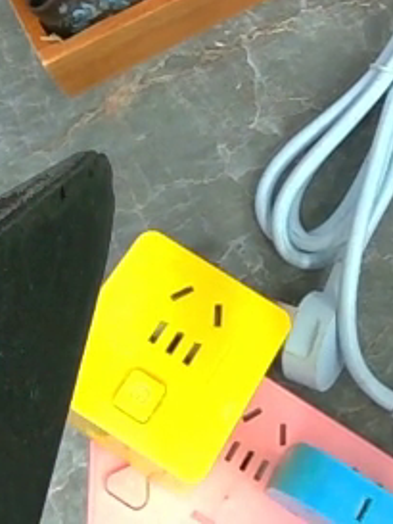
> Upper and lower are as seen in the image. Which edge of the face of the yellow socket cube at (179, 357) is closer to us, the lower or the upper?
the lower edge
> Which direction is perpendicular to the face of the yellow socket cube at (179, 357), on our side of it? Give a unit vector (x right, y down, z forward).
[0.06, -0.29, -0.95]
